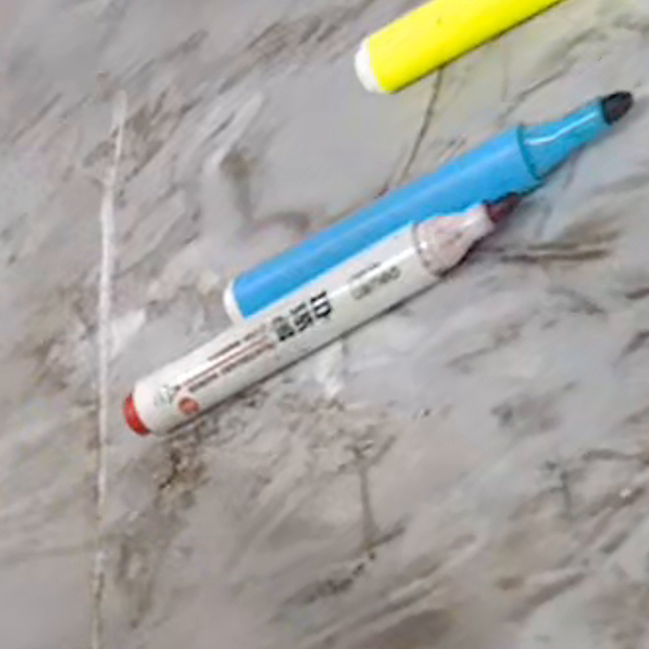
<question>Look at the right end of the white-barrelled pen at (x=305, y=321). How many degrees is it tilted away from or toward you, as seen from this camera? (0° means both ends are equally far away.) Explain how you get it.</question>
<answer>Ends: right (x=494, y=213); left (x=128, y=422)
Axis, left to right (right, down, forward): [0.80, -0.40, -0.46]
Result: Toward by 29°.</answer>
